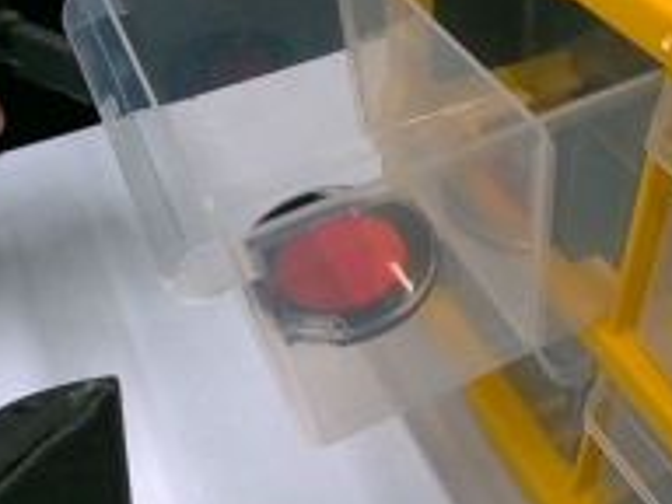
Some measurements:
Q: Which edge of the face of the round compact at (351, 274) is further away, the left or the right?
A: Right.
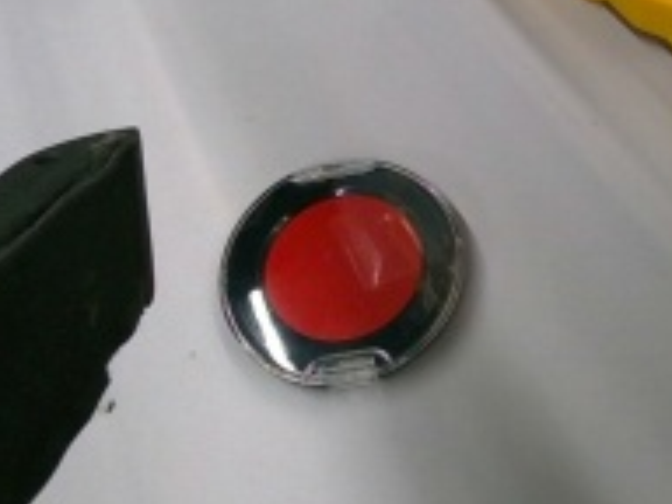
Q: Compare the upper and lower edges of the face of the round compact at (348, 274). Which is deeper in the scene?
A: Upper.
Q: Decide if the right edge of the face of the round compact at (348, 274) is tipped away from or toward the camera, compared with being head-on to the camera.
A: Toward.
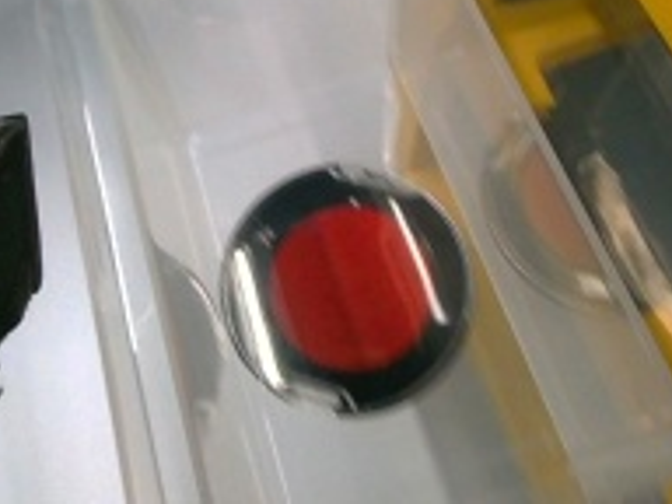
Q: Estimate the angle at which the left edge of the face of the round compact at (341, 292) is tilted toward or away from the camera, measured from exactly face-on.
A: 3 degrees away.
